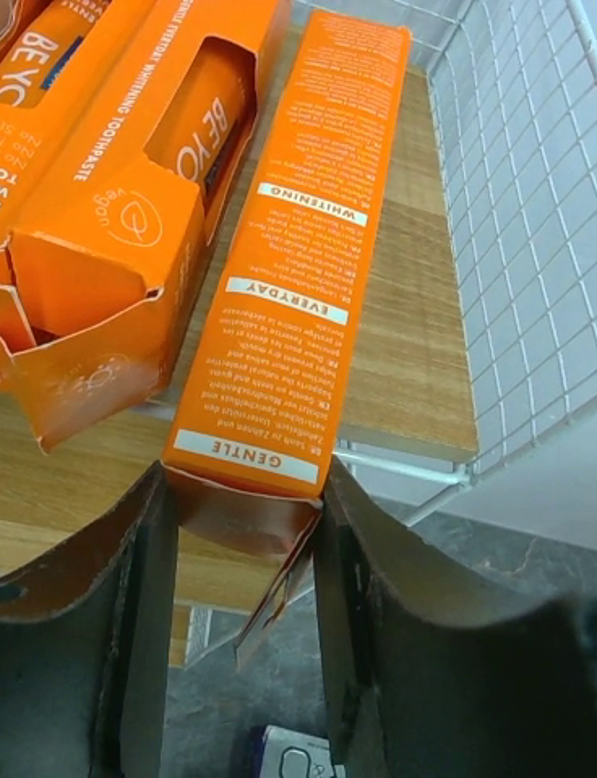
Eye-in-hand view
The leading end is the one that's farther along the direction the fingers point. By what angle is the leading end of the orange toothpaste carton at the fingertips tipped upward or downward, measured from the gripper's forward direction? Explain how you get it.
Ends: upper (365, 18); lower (225, 544)
Axis, lower to upper (right, down, forward): (0.20, -0.85, 0.49)
Fingers: (-0.05, -0.77, 0.64)
Result: 11 degrees up

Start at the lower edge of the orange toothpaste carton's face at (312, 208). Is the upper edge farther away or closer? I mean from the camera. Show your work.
Normal (right, down, forward): (0.19, -0.47, -0.86)
Result: farther away

